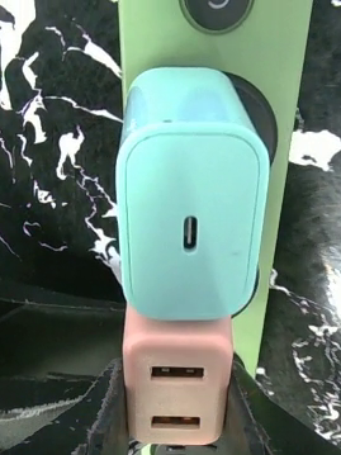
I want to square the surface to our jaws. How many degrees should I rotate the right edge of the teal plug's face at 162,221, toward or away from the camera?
turn it toward the camera by 2°
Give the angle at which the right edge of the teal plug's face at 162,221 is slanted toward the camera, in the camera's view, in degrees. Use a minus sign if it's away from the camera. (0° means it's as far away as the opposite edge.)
0
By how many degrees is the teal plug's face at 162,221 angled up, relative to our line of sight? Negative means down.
-19
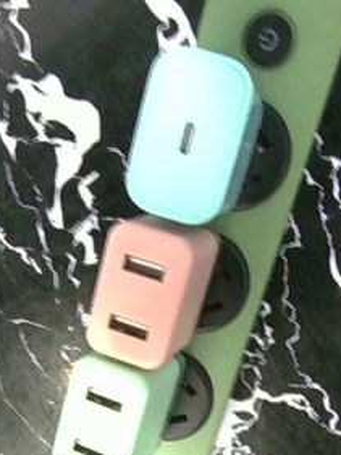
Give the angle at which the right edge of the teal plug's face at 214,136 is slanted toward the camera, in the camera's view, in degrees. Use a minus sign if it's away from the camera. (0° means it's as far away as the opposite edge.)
8
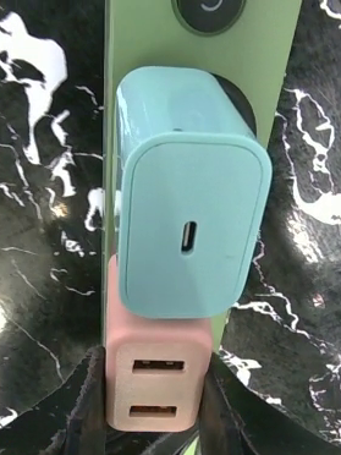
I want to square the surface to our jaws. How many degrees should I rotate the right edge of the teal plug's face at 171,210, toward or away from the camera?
turn it toward the camera by 5°
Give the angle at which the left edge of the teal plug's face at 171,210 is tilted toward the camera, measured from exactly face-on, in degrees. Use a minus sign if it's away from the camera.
7
